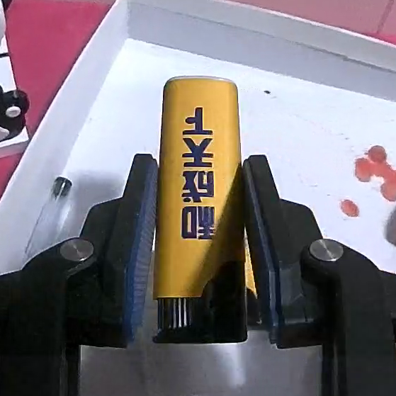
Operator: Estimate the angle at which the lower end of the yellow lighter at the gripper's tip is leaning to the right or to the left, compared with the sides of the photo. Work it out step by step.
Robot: Ends: lower (202, 342); upper (200, 77)
Result: 0°.
